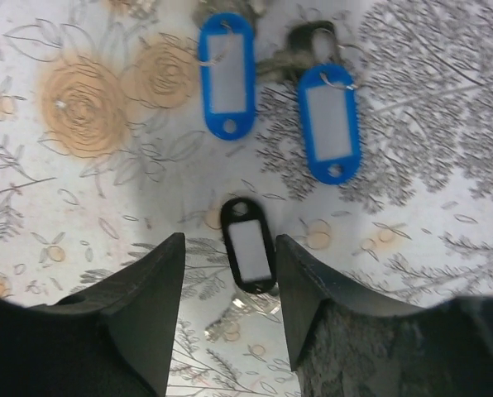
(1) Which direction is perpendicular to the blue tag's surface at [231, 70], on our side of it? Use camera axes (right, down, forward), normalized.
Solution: x=-0.12, y=0.32, z=-0.94
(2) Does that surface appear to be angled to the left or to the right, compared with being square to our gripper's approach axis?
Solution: to the left
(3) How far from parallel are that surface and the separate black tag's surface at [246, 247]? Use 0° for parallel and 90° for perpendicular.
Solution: 4°
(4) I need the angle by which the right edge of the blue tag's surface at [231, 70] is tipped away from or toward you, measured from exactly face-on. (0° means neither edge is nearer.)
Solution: 9° toward me
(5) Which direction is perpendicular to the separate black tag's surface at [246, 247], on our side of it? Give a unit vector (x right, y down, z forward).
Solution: x=-0.07, y=0.27, z=-0.96
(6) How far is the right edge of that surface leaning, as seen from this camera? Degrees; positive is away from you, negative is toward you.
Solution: -5
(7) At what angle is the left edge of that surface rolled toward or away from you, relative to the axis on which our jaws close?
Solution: 6° away from me
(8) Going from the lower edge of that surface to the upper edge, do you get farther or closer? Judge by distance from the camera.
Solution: closer
